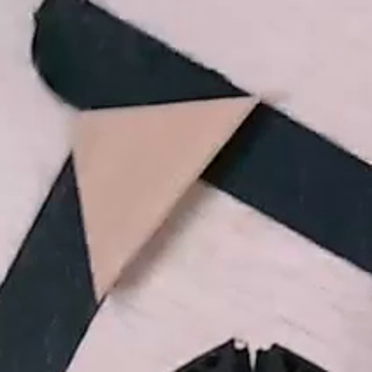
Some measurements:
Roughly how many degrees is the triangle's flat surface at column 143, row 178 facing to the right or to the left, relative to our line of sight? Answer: 9° to the left
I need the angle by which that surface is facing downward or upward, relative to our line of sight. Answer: 4° downward
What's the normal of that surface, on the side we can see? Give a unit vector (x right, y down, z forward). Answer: (-0.11, 0.08, -0.99)
